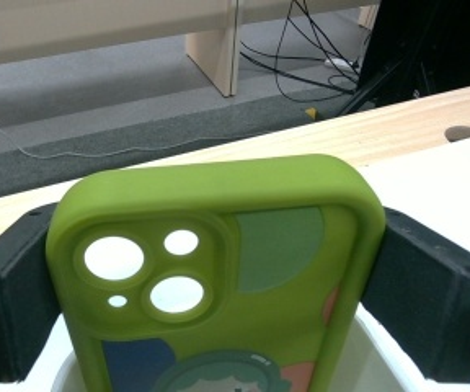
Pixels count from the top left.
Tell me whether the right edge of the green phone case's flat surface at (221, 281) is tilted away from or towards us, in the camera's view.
away from us
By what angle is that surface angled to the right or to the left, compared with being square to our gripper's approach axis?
to the right by 4 deg
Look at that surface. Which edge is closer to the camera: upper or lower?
the upper edge
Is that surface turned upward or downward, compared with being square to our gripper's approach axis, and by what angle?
downward by 8 deg
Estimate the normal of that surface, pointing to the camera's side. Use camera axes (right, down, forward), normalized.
x=0.21, y=0.43, z=-0.88
